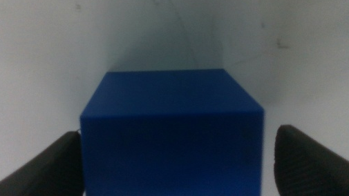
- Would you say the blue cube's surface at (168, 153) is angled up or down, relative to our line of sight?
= down
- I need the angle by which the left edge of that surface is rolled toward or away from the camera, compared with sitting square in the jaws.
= 4° toward
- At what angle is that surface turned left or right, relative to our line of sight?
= 4° right
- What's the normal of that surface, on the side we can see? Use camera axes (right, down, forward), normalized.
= x=0.09, y=0.28, z=-0.96
